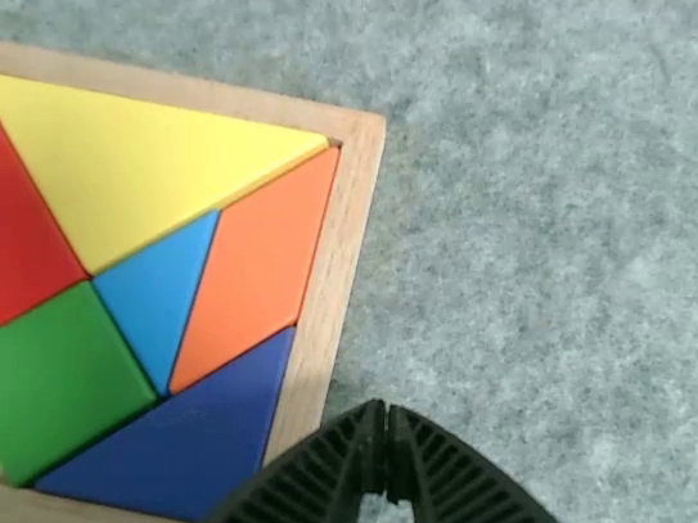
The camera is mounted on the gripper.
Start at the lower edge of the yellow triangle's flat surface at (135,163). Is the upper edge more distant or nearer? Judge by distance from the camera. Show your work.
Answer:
Normal (right, down, forward): x=-0.05, y=-0.35, z=-0.94
Result: More distant
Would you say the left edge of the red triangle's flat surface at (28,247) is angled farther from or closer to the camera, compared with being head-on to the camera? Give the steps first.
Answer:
Normal (right, down, forward): x=-0.08, y=-0.34, z=-0.94
Result: Farther
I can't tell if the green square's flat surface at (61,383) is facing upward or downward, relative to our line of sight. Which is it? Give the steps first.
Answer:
Normal (right, down, forward): x=-0.08, y=-0.32, z=-0.94
Result: Up
